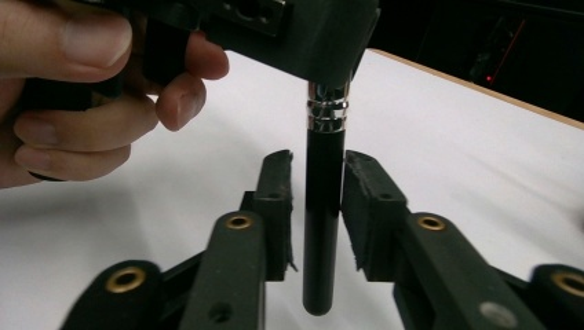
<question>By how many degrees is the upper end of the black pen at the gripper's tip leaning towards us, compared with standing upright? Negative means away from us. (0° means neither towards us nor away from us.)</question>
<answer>-20</answer>
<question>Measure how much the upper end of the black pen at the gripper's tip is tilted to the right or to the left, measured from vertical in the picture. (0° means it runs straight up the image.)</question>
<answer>3° right</answer>
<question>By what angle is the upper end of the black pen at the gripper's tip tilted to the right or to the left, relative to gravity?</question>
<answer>9° left</answer>
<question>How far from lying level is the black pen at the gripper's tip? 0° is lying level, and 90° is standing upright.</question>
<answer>68°</answer>
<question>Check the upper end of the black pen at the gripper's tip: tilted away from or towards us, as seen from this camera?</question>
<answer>towards</answer>
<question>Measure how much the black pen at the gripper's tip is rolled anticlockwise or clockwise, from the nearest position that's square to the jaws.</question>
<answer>1° clockwise</answer>
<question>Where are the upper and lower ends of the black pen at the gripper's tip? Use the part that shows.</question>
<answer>x=328, y=82 and x=318, y=314</answer>
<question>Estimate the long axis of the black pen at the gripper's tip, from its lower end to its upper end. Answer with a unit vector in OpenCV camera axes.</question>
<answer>[0.02, -0.97, -0.25]</answer>
